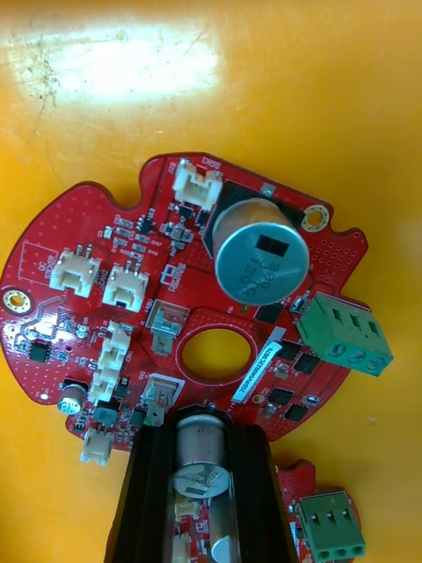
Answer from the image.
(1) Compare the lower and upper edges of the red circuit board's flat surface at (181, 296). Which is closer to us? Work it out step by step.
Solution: Normal (right, down, forward): (0.05, 0.50, -0.87)
Result: Upper.
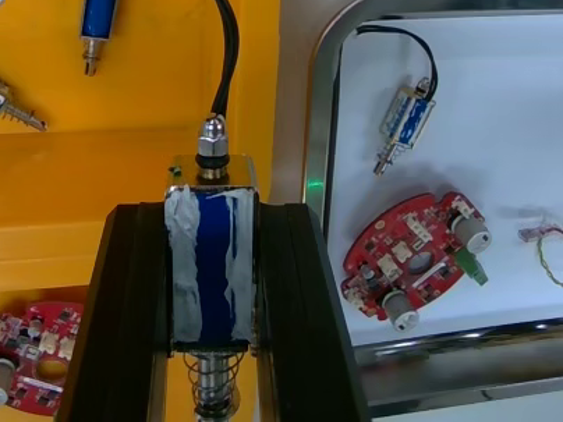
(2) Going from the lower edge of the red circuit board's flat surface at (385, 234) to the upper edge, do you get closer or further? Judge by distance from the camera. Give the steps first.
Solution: Normal (right, down, forward): (0.34, 0.67, -0.66)
Result: Closer.
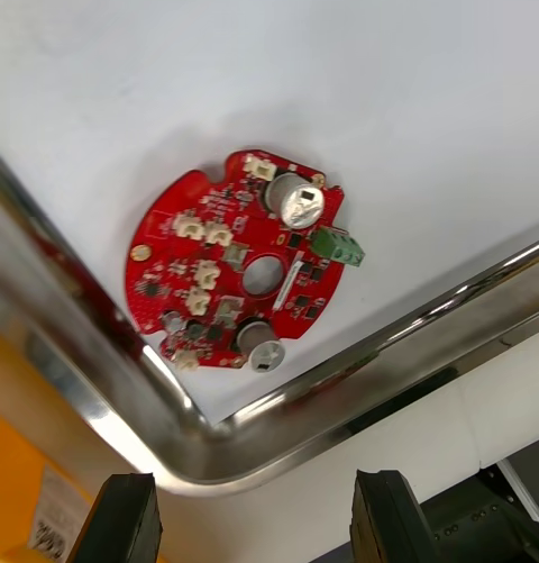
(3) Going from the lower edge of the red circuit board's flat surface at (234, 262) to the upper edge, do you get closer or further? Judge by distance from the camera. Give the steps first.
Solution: Normal (right, down, forward): (0.40, 0.48, -0.78)
Result: Closer.
